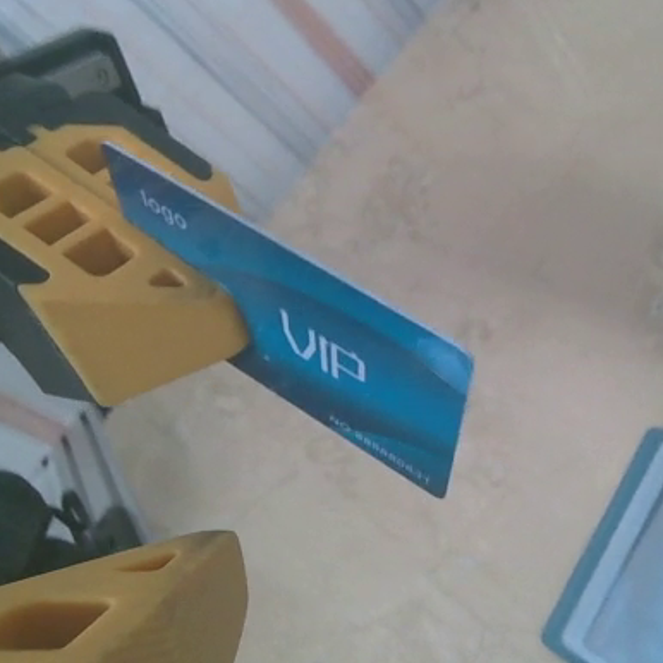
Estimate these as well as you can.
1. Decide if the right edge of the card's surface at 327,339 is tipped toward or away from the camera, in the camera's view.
Toward
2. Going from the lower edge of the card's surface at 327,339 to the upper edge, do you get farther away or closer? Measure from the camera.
Closer
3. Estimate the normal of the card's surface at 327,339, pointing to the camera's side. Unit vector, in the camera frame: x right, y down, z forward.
x=-0.62, y=0.61, z=-0.50
